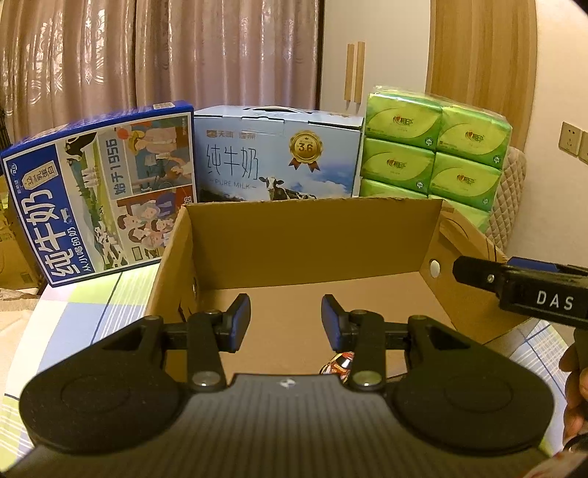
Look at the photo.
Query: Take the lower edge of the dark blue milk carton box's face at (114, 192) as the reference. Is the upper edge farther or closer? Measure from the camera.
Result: closer
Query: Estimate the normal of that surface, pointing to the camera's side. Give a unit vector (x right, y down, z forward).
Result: [0.49, 0.53, -0.69]
